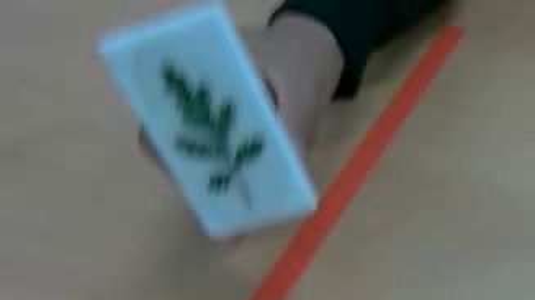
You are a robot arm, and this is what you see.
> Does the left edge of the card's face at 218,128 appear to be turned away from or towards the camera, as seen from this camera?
Away from the camera
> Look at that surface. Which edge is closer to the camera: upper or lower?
The upper edge
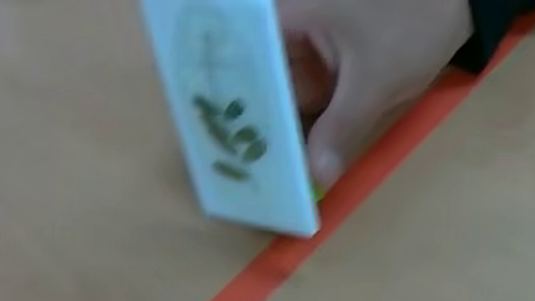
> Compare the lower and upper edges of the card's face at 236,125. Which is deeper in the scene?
The lower edge
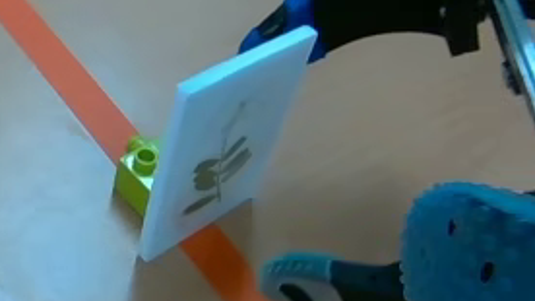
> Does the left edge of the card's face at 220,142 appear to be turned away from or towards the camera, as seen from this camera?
Towards the camera
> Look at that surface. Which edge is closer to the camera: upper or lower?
The upper edge
